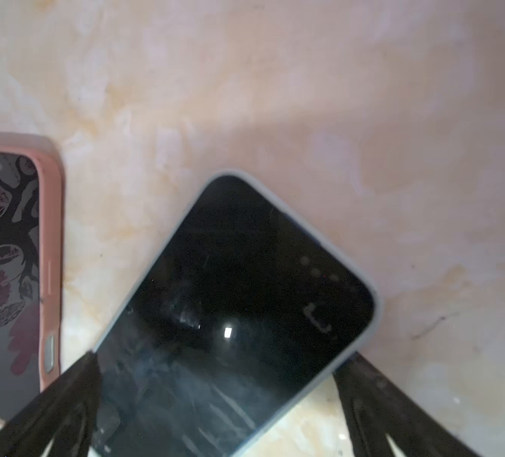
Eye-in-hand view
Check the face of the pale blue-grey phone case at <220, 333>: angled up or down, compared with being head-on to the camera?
Down
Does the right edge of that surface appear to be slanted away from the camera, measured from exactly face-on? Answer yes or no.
No
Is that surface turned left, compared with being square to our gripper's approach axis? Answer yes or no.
Yes
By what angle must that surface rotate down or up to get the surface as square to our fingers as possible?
Turn it down by 21°
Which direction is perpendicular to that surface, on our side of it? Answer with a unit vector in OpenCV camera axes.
(-0.18, 0.14, -0.97)
